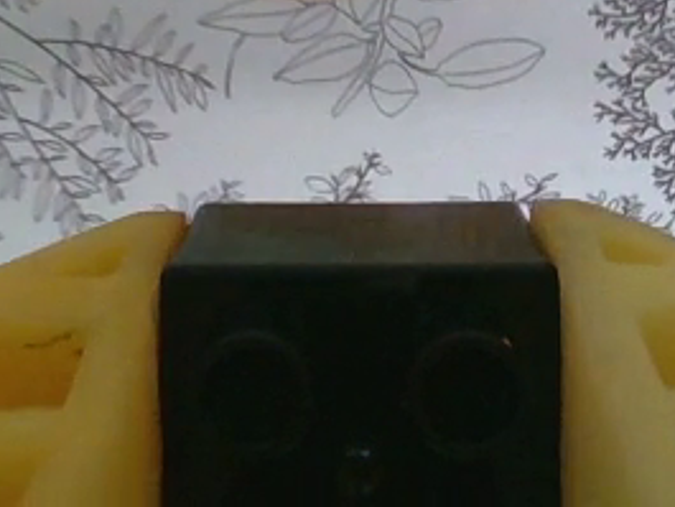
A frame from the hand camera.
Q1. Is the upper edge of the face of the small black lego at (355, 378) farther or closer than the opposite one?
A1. closer

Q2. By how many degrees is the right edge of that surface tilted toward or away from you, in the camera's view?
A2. away by 1 deg

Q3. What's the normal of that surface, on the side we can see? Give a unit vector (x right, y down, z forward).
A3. [-0.01, 0.31, -0.95]

